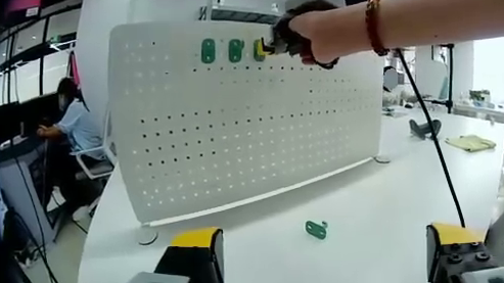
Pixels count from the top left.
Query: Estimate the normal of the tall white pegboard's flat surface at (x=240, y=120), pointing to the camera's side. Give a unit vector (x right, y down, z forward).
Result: x=0.38, y=0.24, z=-0.89
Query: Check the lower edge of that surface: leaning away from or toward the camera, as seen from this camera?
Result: away
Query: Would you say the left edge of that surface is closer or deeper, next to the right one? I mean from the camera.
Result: closer
